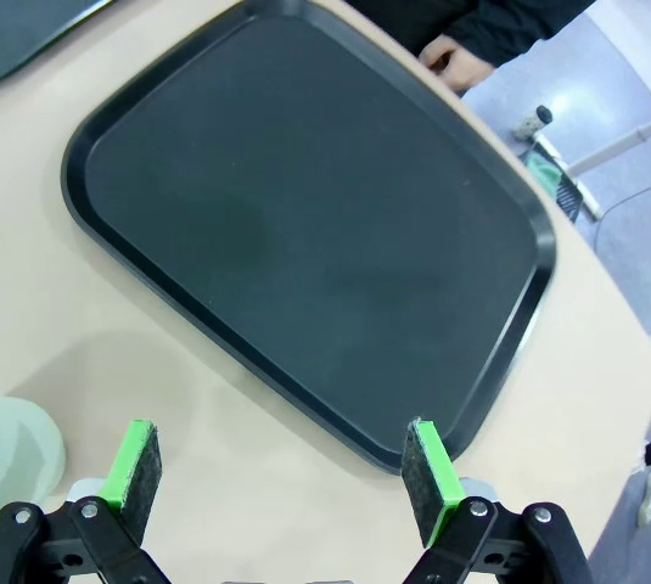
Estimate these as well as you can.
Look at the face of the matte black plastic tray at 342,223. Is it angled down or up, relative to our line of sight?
Up.
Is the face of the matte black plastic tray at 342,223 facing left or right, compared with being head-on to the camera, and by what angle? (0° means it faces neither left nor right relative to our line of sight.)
21° right.
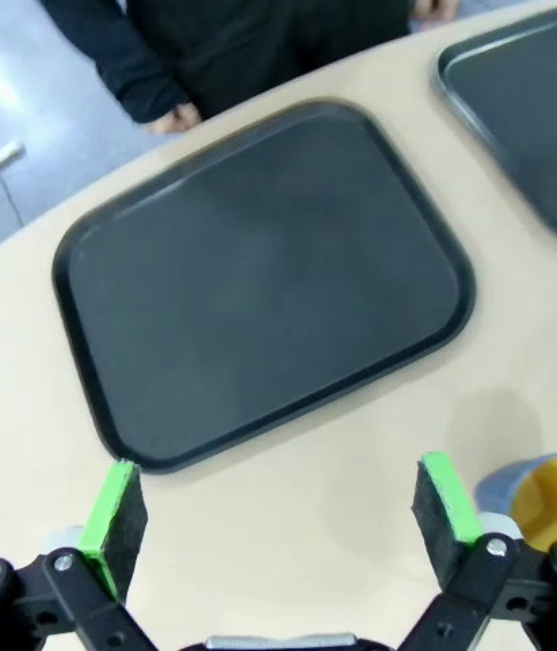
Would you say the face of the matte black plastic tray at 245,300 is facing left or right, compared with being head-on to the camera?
Left.
